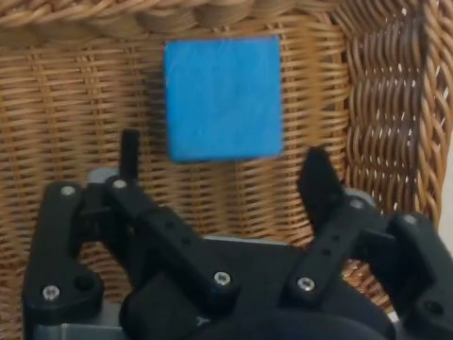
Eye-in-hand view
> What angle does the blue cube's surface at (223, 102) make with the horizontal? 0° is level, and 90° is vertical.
12 deg.
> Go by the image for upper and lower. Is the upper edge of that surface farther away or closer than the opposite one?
Closer.
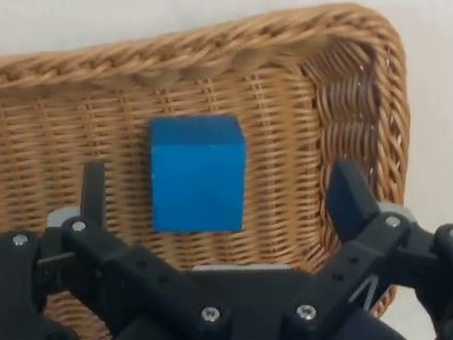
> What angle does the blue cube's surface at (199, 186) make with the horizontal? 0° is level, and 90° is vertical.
4 deg.
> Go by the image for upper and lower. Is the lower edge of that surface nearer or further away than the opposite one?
Further away.
